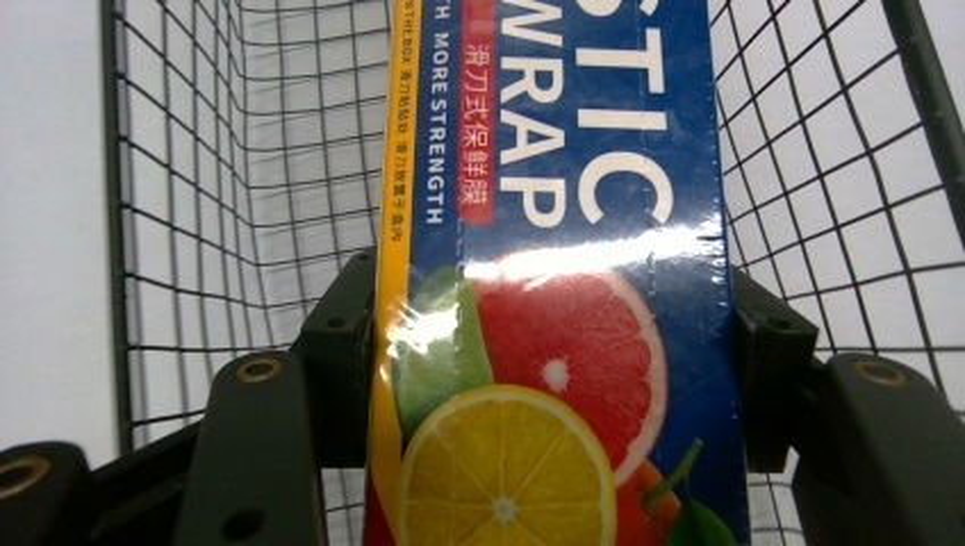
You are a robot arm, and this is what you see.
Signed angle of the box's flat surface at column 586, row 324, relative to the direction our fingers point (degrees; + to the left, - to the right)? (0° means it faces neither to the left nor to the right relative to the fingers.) 1
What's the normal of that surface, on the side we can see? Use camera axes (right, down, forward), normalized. (-0.01, -0.19, -0.98)
